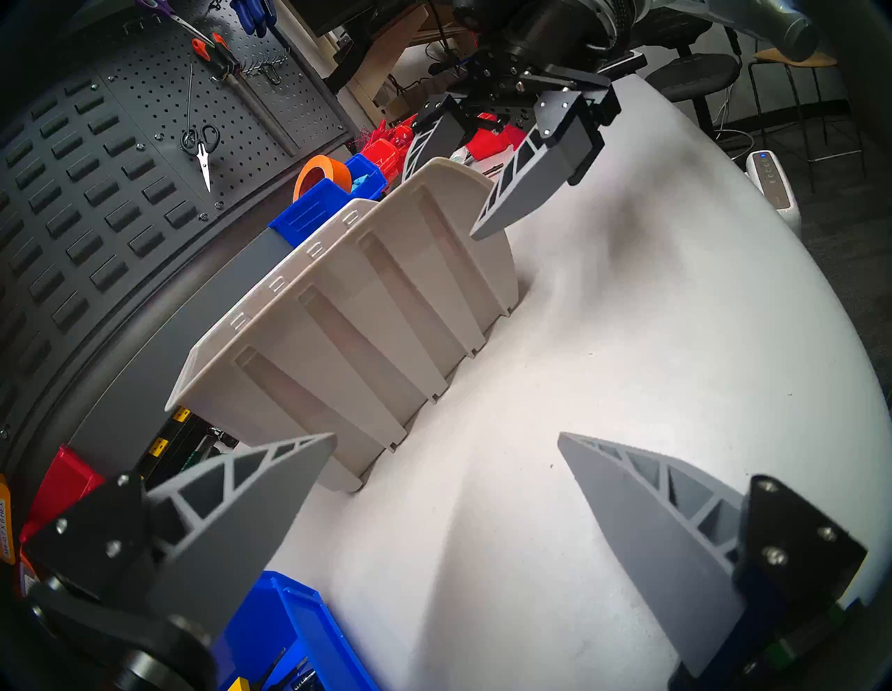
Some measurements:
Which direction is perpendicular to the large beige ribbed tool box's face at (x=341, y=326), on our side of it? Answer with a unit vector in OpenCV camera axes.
[0.62, 0.30, -0.73]
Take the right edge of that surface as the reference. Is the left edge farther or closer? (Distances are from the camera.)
closer
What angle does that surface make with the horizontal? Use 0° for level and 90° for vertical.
81°
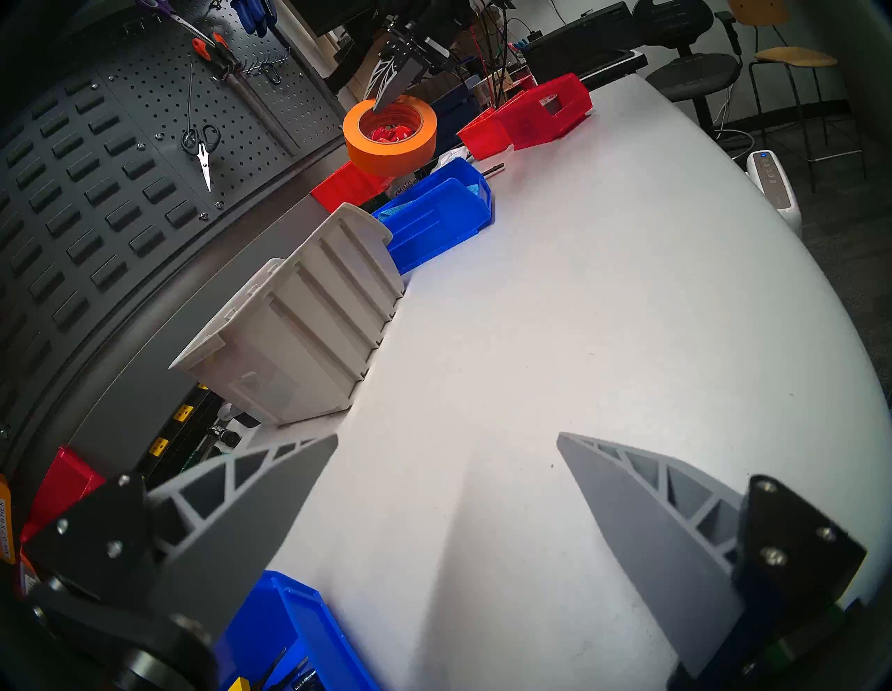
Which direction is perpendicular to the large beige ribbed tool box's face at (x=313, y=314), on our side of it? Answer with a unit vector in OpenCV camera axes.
[0.87, -0.17, -0.46]
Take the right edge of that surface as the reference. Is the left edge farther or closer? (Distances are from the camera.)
closer
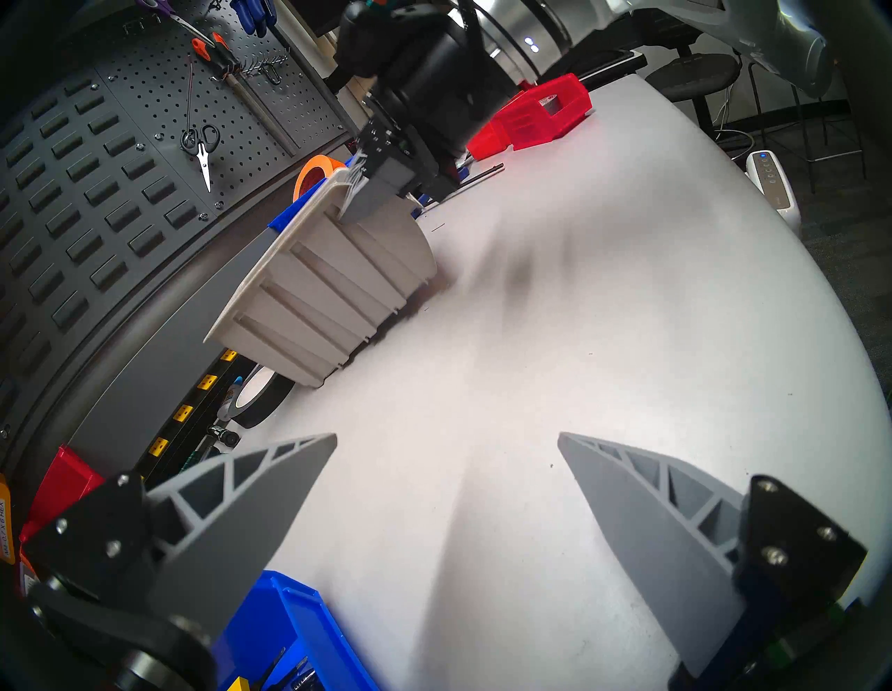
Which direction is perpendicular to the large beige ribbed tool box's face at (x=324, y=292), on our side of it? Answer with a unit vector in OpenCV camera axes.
[0.35, 0.61, -0.71]
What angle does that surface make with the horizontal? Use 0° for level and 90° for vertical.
78°
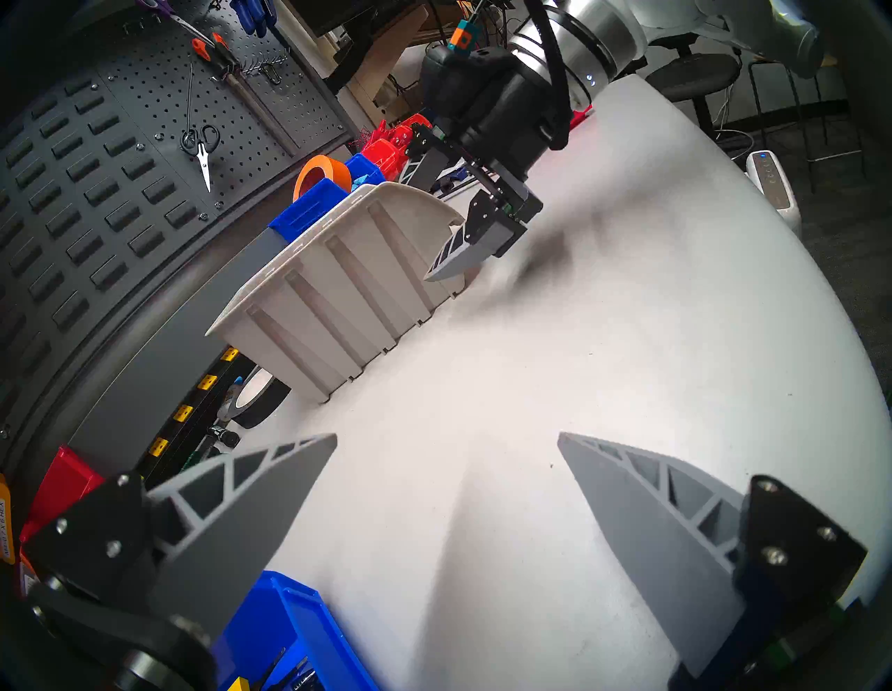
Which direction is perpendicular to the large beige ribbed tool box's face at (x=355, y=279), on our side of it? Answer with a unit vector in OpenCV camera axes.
[0.34, 0.51, -0.79]
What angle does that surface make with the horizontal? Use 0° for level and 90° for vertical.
84°
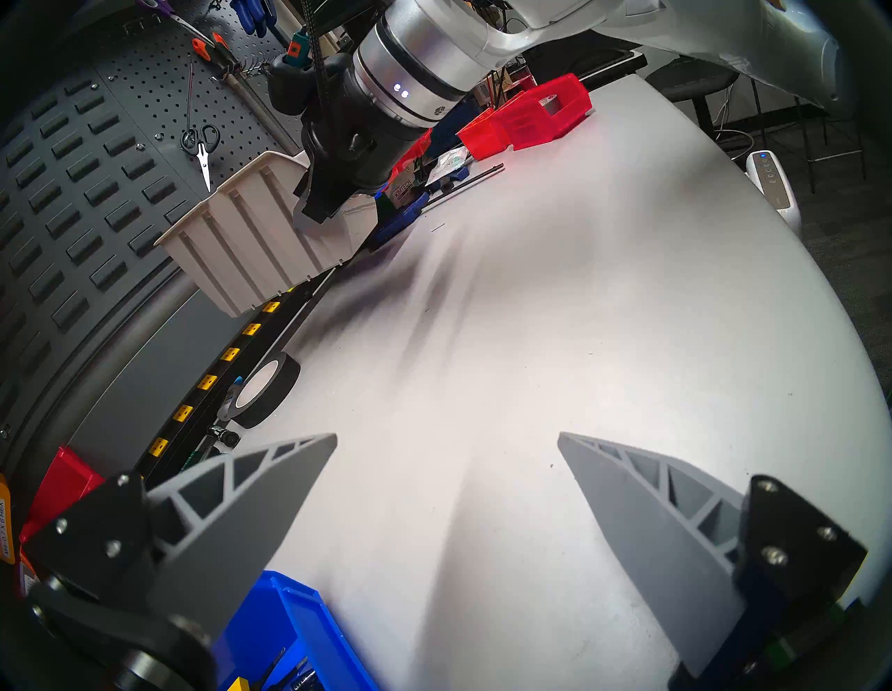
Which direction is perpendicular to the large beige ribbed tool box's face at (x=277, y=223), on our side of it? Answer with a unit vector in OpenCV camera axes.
[-0.01, 0.65, -0.76]
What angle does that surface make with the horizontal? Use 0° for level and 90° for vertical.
89°
